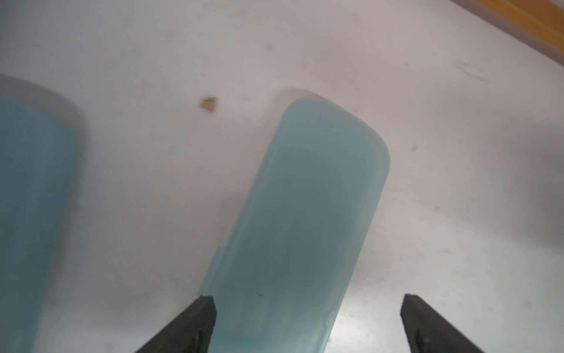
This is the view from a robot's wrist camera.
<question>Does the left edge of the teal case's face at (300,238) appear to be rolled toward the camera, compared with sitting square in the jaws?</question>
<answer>Yes.</answer>
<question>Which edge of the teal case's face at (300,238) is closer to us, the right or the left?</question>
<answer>The left edge.</answer>
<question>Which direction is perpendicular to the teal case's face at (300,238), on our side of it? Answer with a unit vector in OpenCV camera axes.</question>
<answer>(0.13, -0.09, -0.99)</answer>
